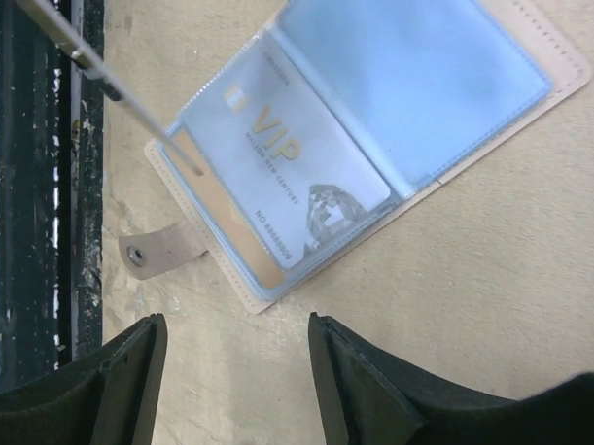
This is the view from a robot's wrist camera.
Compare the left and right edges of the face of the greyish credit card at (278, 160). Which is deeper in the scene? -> left
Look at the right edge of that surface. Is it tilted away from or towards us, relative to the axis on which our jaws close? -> towards
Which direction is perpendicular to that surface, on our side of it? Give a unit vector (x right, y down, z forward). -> [-0.27, -0.01, -0.96]
